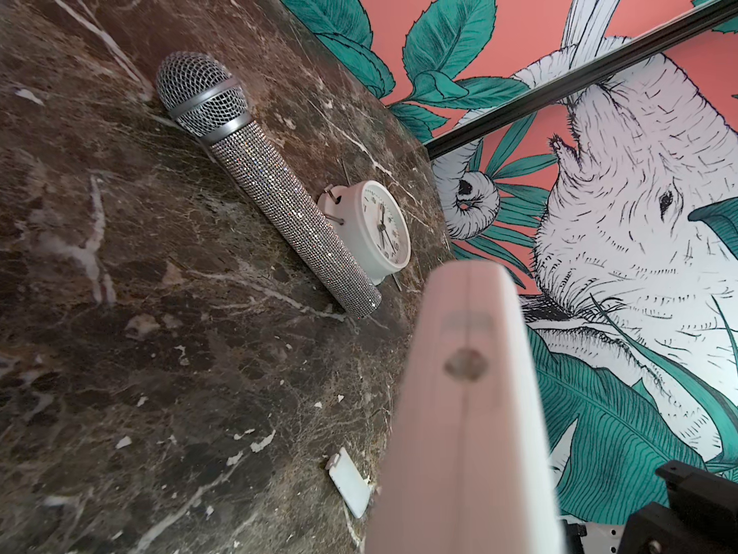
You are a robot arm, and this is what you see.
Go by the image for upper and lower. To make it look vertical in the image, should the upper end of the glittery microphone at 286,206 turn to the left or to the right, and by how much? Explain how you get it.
Ends: upper 166,56; lower 371,312
Result: turn it to the right by 39°
